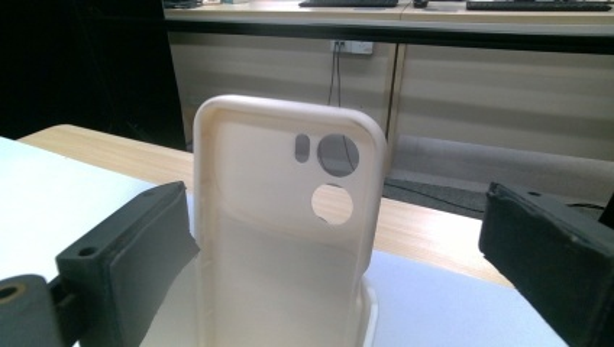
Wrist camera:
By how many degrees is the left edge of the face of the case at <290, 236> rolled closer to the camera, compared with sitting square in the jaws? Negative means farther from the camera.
-20
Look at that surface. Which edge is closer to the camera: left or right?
right
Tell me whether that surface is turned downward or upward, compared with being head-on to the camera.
down
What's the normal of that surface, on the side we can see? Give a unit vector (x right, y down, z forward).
x=-0.33, y=0.27, z=-0.90
